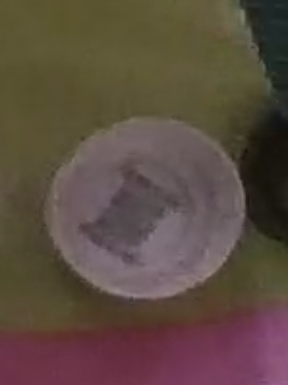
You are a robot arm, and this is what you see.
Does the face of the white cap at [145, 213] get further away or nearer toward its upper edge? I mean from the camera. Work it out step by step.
Normal (right, down, forward): x=0.22, y=-0.17, z=-0.96
Result: Further away
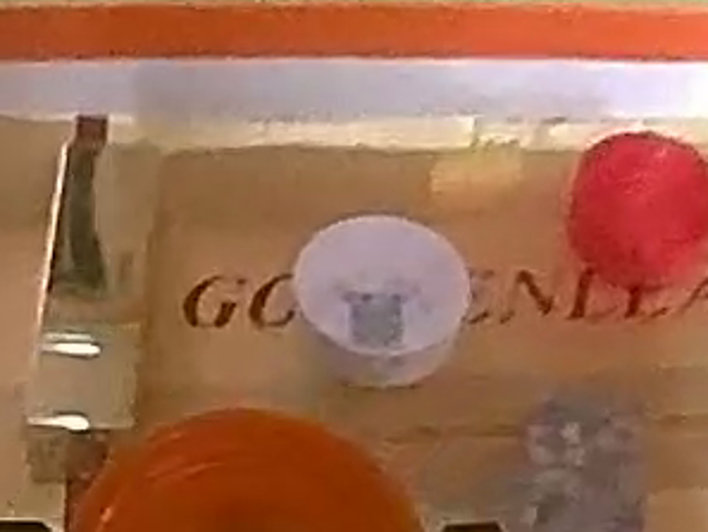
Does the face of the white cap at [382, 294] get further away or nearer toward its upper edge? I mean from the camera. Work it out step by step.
Normal (right, down, forward): x=0.06, y=-0.61, z=-0.79
Result: Further away
